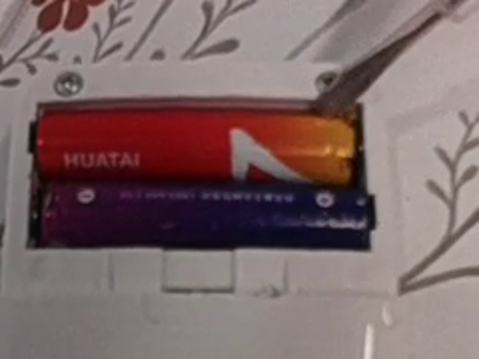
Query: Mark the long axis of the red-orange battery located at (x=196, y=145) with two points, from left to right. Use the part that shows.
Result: (x=34, y=147) and (x=358, y=152)
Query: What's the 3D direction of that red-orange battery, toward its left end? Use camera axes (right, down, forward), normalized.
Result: x=-1.00, y=-0.03, z=-0.05
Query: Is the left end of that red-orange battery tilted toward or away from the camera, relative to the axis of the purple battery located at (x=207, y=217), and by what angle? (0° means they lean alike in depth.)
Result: toward by 1°
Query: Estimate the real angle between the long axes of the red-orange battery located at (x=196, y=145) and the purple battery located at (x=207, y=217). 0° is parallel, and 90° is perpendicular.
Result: 1°
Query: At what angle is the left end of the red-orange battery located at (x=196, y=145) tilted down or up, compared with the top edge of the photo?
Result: up by 1°
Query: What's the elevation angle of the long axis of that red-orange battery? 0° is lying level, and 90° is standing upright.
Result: 9°
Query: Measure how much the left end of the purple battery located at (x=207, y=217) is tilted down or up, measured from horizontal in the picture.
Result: 0°
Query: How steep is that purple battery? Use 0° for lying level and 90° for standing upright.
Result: 8°
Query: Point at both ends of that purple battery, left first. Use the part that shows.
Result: (x=40, y=219) and (x=374, y=222)
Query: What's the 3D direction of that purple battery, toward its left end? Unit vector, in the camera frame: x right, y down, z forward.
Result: x=-1.00, y=-0.01, z=-0.03
